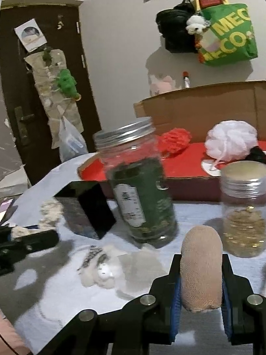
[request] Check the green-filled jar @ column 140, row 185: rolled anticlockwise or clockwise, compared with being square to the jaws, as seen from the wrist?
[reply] anticlockwise
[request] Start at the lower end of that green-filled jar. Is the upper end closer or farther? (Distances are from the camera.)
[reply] closer
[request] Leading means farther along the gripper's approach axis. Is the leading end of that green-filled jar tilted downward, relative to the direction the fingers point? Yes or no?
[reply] yes
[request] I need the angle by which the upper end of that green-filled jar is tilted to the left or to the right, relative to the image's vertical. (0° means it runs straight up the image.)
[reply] 18 degrees left
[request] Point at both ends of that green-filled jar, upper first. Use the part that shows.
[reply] column 122, row 123 and column 161, row 246
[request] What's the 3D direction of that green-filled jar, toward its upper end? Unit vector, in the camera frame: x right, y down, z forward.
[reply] (-0.30, -0.90, -0.31)
